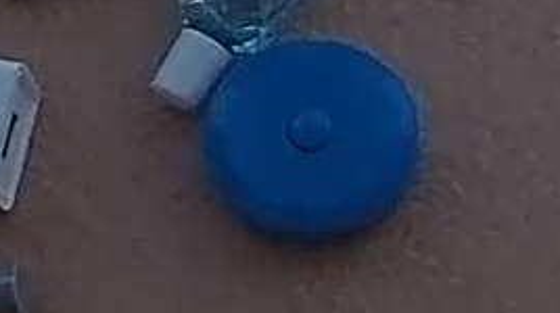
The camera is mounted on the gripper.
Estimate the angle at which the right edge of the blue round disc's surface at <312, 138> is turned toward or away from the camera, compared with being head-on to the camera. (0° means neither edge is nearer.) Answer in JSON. {"direction": "toward", "degrees": 5}
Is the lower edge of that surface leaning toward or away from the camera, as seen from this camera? toward
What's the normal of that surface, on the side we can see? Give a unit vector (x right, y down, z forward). (-0.10, -0.29, -0.95)
